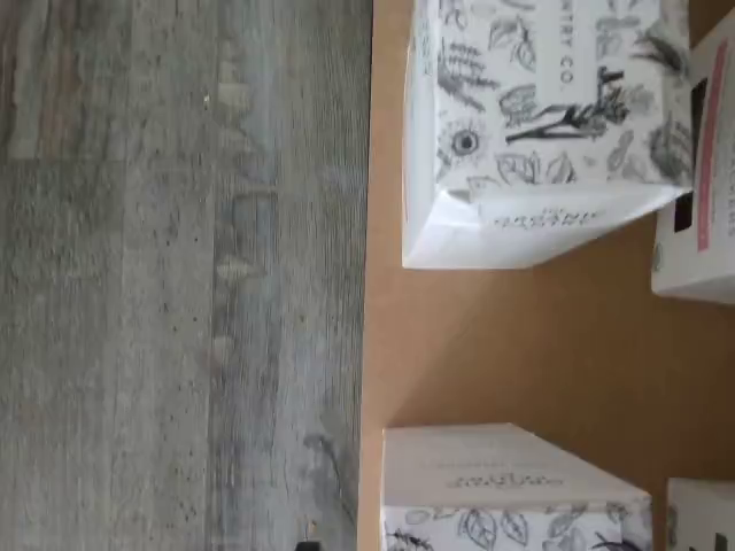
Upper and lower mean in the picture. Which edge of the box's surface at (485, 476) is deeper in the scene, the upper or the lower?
upper
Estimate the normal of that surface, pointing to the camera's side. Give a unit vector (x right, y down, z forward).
(-0.05, -0.99, 0.12)
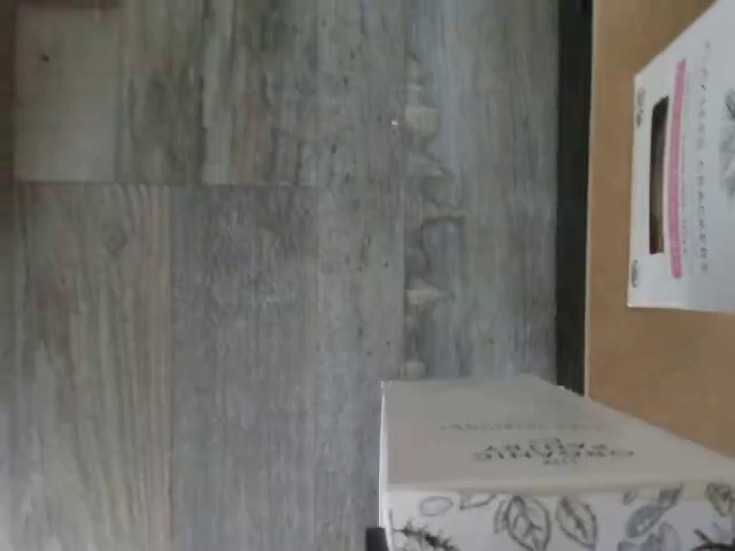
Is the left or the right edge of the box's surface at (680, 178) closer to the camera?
right
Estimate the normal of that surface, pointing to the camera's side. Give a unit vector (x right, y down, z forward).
(-1.00, -0.01, 0.03)
